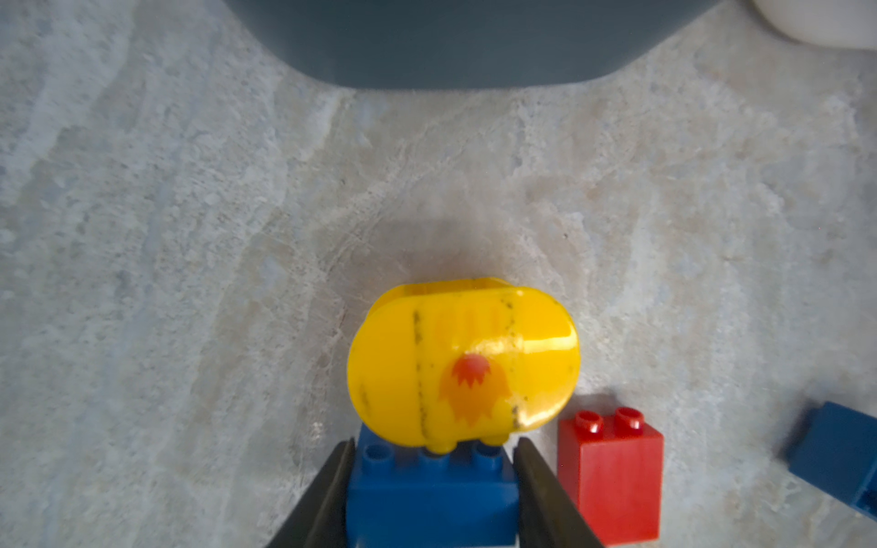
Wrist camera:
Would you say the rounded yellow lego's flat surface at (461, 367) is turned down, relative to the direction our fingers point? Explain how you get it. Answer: Normal (right, down, forward): [0.11, 0.07, -0.99]
Fingers: [-0.03, -0.43, 0.90]
Result: Nope
